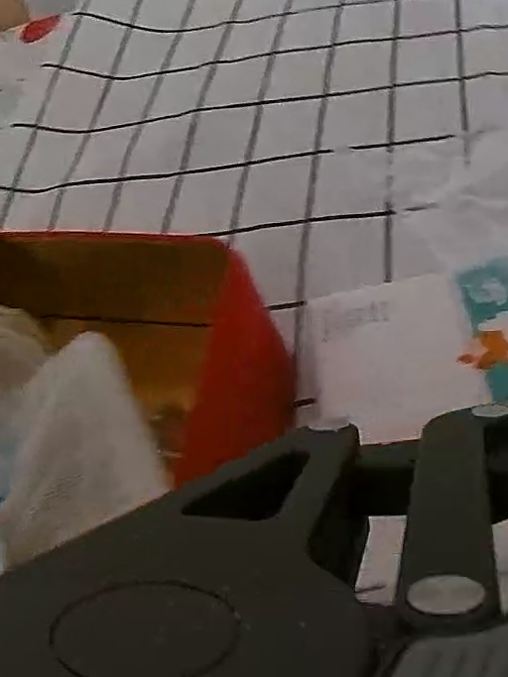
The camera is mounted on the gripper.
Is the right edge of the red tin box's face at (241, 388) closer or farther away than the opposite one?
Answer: farther away
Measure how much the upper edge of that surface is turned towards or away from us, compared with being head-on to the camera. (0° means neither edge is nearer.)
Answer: 0 deg
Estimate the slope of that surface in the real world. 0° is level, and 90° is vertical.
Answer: 88 deg
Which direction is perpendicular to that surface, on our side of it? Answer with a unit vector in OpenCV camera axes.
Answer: (0.90, -0.02, -0.44)
